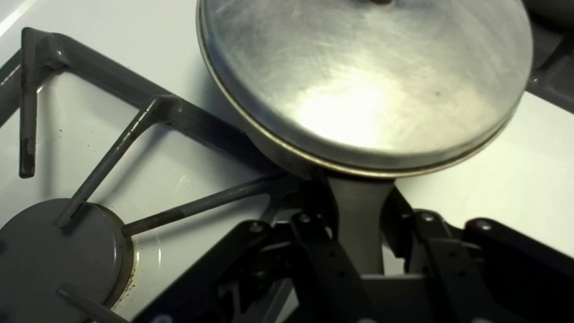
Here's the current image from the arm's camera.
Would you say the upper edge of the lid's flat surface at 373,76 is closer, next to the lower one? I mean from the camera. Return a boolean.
false
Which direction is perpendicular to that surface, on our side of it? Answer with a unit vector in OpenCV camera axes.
[0.07, -0.27, -0.96]
